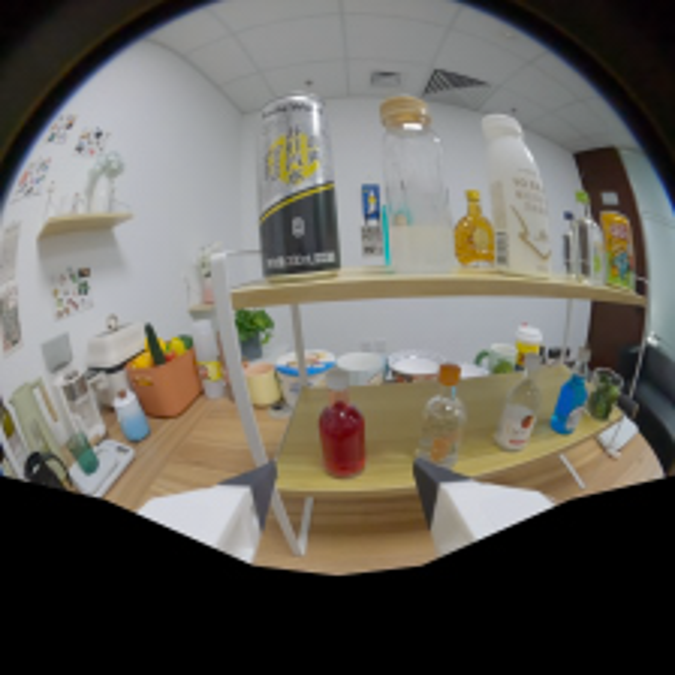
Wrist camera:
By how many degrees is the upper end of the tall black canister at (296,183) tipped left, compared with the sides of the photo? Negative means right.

5

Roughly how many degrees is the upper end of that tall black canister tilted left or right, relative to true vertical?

1° left.

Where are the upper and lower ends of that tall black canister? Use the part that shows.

(290,94) and (305,277)

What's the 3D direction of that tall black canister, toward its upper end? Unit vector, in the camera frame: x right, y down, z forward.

[-0.09, -0.95, -0.30]

